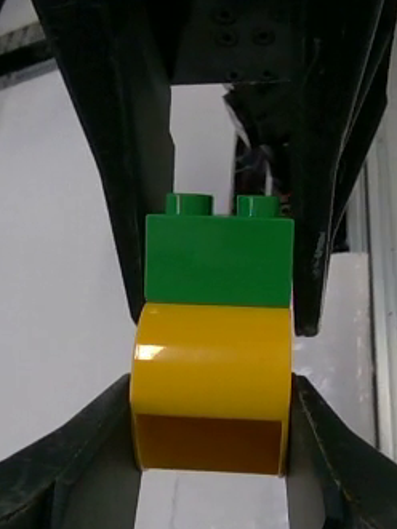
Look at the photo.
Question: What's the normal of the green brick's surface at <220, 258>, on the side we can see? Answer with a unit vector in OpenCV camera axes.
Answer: x=-0.10, y=0.04, z=-0.99

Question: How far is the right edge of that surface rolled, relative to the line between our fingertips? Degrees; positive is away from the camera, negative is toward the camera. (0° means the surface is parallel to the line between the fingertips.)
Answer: -2

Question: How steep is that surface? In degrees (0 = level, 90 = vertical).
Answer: 43°.

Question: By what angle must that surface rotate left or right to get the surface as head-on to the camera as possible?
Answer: Turn it right by 4°.

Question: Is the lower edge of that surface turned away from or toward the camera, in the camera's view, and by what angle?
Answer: Away from the camera by 2°.

